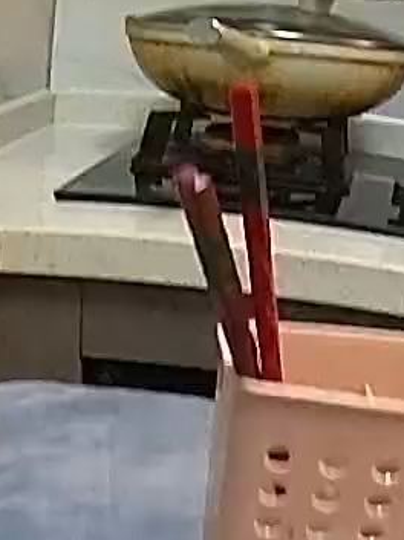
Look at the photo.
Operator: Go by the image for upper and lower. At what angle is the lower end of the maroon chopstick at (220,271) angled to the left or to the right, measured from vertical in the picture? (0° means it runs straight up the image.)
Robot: right by 17 degrees
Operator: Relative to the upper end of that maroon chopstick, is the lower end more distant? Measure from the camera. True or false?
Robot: true
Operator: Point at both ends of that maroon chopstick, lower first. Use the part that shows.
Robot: (253,380) and (187,163)
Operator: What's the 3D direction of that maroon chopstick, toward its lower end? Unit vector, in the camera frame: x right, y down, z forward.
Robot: [0.26, 0.82, 0.51]
